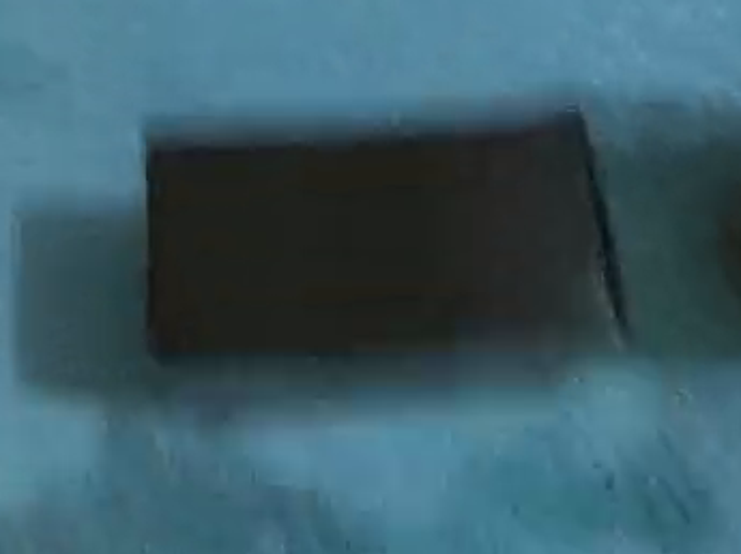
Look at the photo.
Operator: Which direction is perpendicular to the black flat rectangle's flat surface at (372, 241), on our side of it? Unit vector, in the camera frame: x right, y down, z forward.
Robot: (0.06, -0.21, -0.98)
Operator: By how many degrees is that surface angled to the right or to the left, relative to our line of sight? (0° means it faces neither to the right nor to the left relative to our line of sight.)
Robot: 4° right
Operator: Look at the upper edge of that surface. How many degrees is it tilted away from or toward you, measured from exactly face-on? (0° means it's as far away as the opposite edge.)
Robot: 14° away
